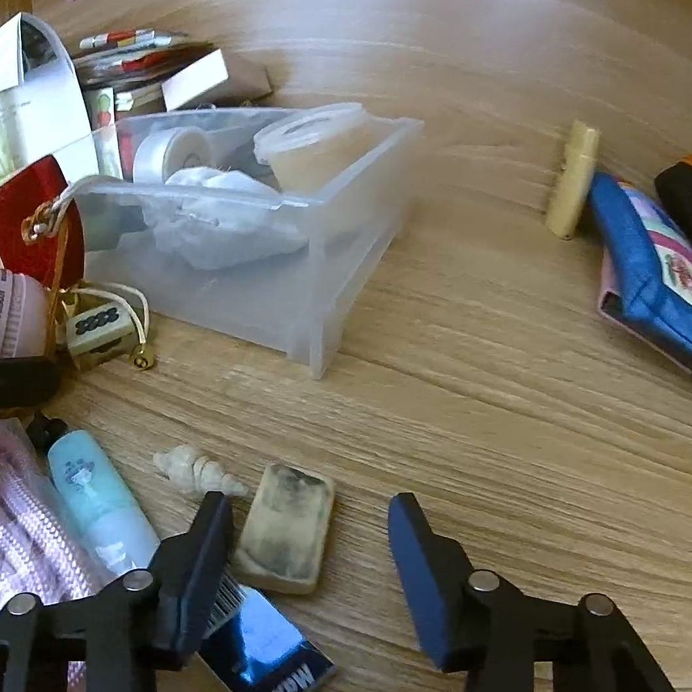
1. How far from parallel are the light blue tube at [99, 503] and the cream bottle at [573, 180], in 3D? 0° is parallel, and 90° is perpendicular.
88 degrees
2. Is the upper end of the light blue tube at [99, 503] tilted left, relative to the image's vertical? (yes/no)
yes
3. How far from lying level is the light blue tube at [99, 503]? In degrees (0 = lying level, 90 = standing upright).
2 degrees
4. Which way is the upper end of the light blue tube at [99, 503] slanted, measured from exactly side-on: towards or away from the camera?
away
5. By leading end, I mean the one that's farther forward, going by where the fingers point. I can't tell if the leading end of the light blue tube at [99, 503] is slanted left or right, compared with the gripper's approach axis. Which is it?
left
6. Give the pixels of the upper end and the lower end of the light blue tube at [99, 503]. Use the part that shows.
[63, 433] and [140, 571]
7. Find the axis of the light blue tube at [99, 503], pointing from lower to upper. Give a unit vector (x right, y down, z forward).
[-0.73, -0.48, 0.49]
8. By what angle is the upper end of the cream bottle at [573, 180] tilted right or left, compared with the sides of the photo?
16 degrees right
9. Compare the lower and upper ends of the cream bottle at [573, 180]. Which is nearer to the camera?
upper
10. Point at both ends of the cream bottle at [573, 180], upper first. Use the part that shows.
[588, 124] and [556, 237]
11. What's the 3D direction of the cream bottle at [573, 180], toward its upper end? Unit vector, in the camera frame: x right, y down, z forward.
[0.04, -0.72, -0.69]
